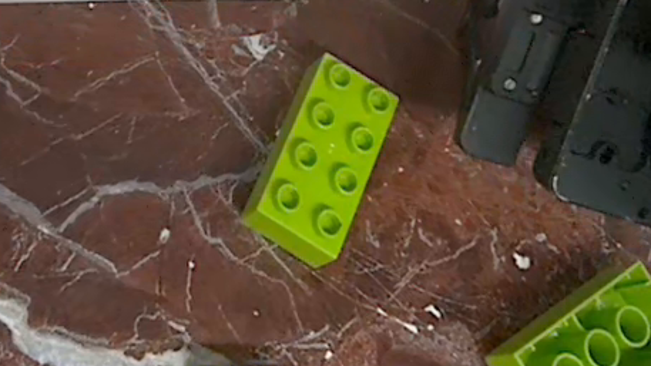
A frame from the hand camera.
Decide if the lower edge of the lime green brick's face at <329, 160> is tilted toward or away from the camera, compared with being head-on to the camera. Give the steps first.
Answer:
Normal (right, down, forward): [0.39, -0.23, -0.89]
Result: Toward
